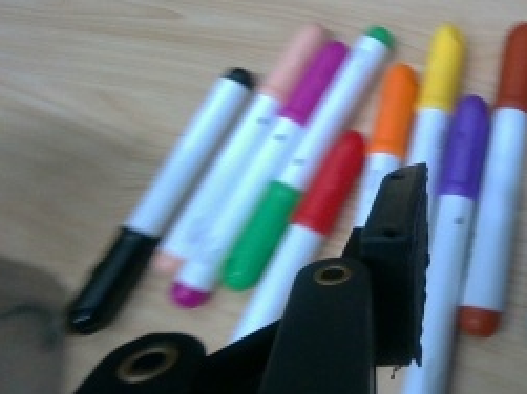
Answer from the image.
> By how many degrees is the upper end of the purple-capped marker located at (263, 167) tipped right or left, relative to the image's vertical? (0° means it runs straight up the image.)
32 degrees right.
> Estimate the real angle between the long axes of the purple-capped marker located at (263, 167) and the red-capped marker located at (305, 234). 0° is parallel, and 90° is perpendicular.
2 degrees.
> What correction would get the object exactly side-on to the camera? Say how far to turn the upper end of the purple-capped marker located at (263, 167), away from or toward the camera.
Turn it 6 degrees toward the camera.
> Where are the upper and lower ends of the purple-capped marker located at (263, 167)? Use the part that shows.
(341, 42) and (178, 304)
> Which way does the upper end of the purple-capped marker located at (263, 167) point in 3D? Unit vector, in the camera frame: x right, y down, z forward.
[0.49, -0.87, 0.05]
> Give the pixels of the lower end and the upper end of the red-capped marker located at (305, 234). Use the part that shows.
(243, 345) and (360, 134)
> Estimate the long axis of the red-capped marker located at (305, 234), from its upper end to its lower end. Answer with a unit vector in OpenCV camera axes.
[-0.48, 0.87, -0.08]
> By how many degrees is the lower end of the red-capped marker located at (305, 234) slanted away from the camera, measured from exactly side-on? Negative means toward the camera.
-3
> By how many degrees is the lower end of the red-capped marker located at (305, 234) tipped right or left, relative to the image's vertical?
29 degrees left.
